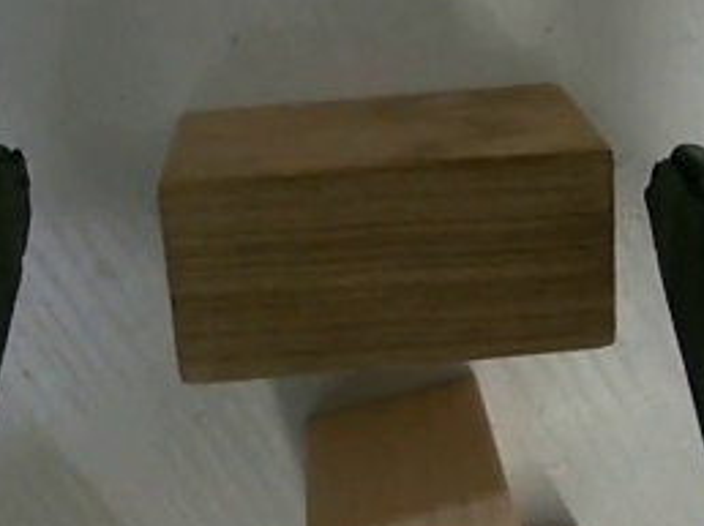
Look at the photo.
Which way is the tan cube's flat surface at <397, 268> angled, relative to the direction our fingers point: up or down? up
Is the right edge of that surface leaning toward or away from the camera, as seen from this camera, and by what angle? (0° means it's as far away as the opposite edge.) 5 degrees away
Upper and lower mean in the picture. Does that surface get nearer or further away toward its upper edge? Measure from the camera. nearer
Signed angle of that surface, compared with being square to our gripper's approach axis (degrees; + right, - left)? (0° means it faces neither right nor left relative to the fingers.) 3
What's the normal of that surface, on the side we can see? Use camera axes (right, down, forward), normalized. (0.05, 0.41, -0.91)
